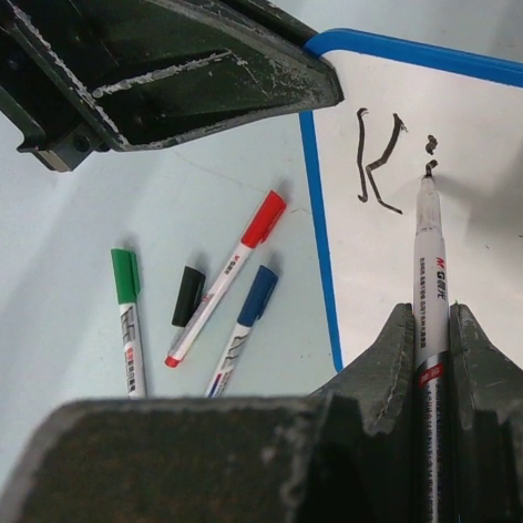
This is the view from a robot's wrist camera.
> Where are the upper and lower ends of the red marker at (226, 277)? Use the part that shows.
(280, 196) and (168, 365)
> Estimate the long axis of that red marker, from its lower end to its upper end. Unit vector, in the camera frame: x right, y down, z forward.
x=0.52, y=-0.83, z=-0.18
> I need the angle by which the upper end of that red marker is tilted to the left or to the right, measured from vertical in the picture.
34° right.
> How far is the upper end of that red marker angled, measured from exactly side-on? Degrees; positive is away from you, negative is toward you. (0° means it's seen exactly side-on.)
-14
